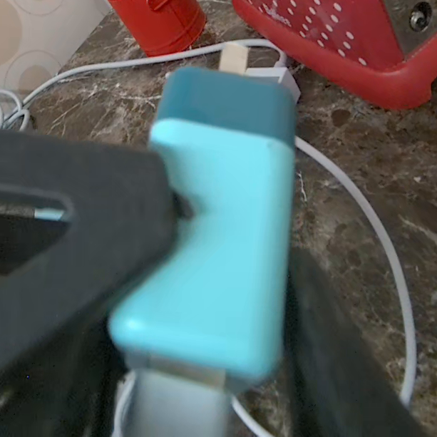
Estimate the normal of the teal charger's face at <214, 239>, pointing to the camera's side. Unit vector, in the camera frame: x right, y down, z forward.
(0.11, -0.23, -0.97)
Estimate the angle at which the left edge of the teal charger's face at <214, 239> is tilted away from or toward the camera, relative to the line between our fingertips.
Toward by 4 deg
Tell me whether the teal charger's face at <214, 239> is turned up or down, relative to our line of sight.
Up
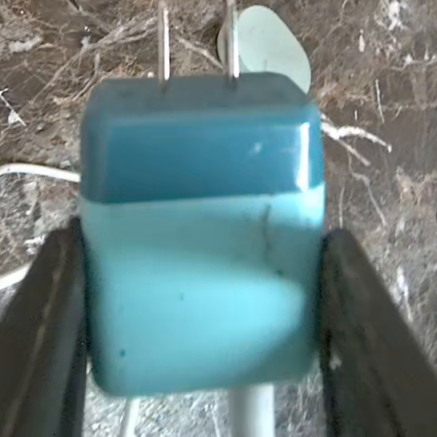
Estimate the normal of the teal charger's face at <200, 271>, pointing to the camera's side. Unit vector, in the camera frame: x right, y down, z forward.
(0.11, 0.43, -0.90)
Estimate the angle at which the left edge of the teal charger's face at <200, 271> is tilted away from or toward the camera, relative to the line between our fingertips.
Toward by 4 deg
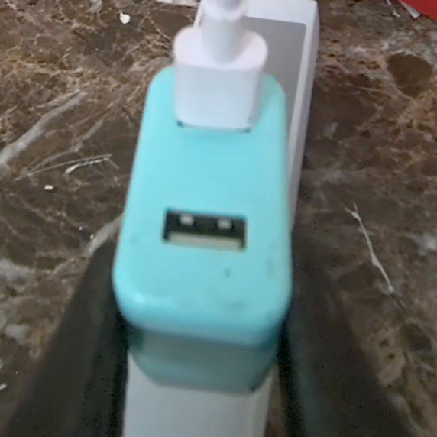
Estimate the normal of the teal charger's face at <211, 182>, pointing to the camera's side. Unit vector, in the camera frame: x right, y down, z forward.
(-0.01, -0.30, -0.95)
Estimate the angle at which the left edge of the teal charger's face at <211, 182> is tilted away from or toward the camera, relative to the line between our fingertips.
Away by 2 deg
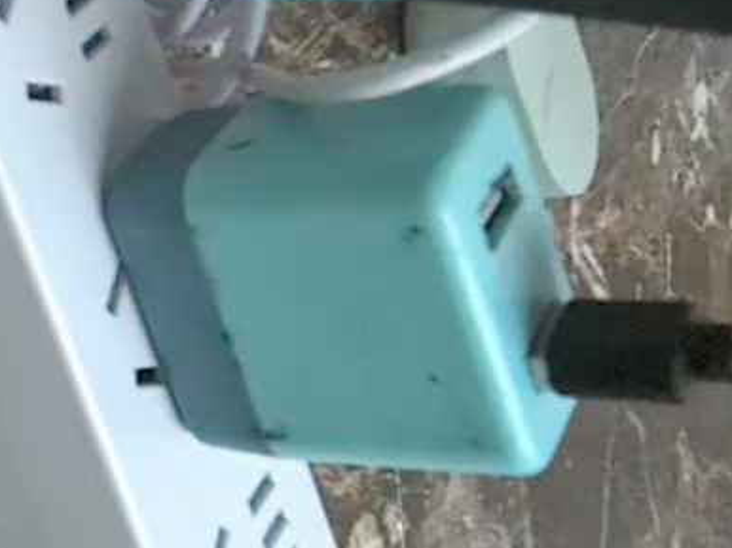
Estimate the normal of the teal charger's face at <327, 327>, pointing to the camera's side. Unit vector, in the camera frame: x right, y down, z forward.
(-0.33, 0.54, -0.78)
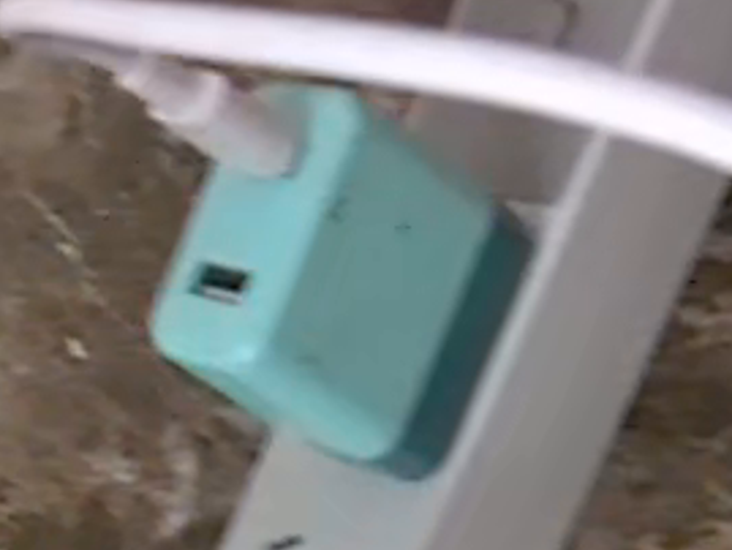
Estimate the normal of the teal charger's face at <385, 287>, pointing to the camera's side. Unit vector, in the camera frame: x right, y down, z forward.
(0.65, 0.17, -0.74)
